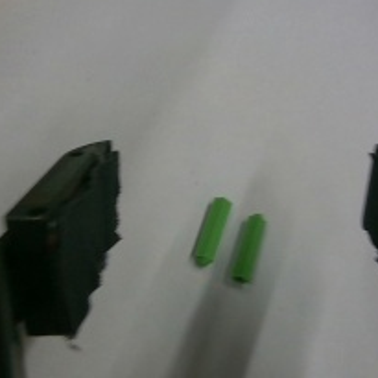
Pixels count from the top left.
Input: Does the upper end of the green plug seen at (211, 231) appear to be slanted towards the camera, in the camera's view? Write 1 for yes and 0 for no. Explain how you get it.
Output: Ends: upper (223, 197); lower (199, 266)
Axis, lower to upper (right, down, forward): x=0.33, y=-0.82, z=0.47
Result: 0
